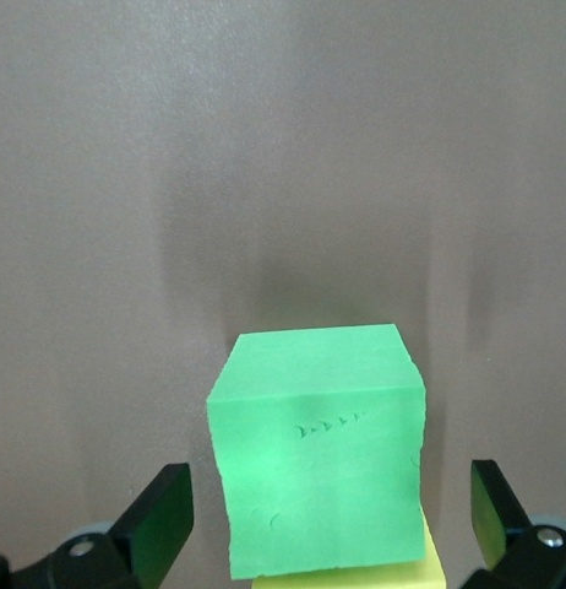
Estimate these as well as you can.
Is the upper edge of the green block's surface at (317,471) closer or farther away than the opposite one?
Closer
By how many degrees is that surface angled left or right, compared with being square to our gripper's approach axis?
5° right
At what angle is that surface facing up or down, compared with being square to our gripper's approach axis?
5° down
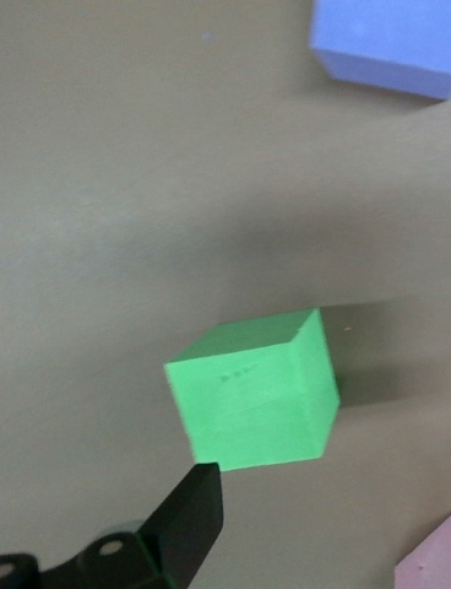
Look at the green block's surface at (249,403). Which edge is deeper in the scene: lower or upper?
The lower edge
